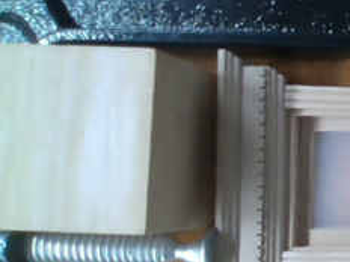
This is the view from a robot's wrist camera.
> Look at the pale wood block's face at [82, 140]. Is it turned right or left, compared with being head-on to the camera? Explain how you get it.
Normal (right, down, forward): (-0.41, -0.08, -0.91)
Result: Left.
